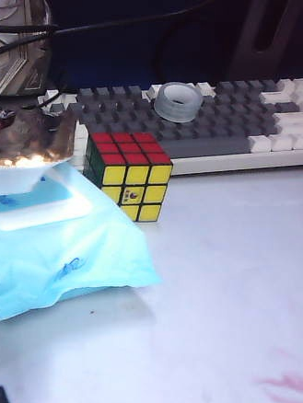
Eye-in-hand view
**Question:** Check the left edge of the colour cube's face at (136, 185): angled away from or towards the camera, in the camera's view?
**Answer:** towards the camera

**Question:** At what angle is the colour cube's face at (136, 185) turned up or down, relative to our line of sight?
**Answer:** down by 34°

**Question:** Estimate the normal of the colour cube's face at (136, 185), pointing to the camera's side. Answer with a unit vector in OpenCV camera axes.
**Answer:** [0.27, 0.57, -0.77]

